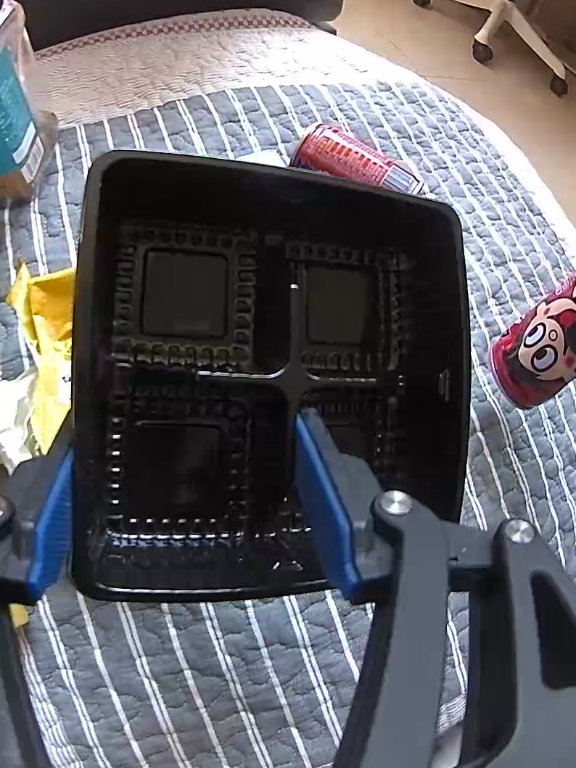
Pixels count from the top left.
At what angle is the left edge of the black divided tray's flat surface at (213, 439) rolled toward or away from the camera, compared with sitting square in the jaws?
toward by 5 deg
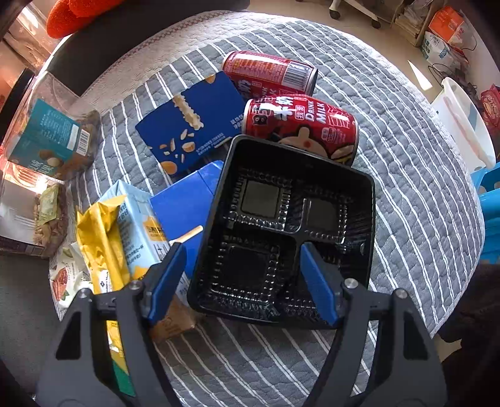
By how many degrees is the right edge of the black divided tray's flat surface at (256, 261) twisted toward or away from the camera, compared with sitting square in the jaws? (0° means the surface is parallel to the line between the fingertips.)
away by 3 deg
